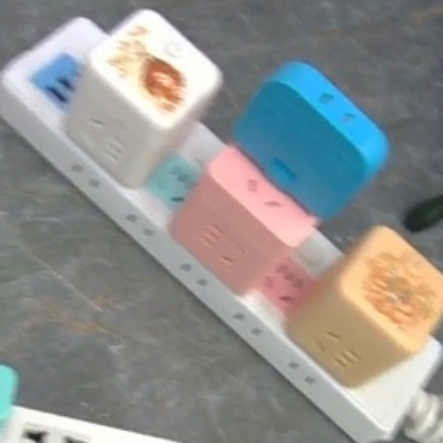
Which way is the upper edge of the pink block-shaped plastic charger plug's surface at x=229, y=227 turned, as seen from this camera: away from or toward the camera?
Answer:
toward
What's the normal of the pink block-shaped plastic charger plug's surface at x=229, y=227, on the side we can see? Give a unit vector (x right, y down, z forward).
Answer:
x=-0.53, y=0.56, z=-0.64
